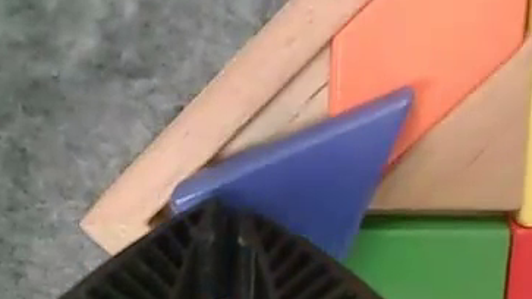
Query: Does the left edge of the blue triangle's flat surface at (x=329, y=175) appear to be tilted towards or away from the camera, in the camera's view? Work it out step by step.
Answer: Normal (right, down, forward): [0.08, 0.19, -0.98]
Result: Towards the camera.
